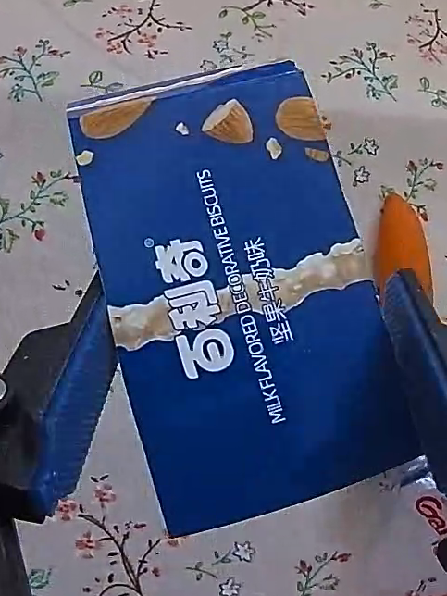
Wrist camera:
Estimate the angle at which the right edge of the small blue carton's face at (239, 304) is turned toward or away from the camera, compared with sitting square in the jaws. Away by 4°.
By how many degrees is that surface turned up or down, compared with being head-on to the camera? Up by 8°.
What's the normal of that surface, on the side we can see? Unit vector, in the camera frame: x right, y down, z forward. x=0.02, y=-0.14, z=-0.99
